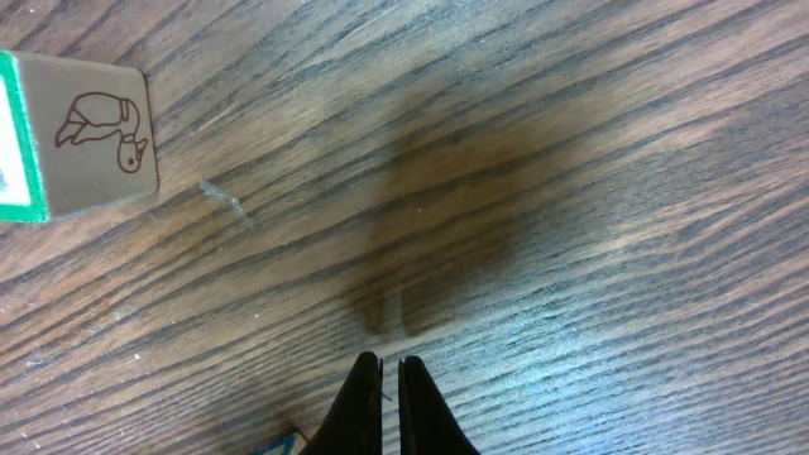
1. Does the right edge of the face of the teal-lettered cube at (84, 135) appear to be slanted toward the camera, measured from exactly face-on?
nope
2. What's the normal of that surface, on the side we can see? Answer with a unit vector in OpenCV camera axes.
(0.99, 0.06, -0.09)
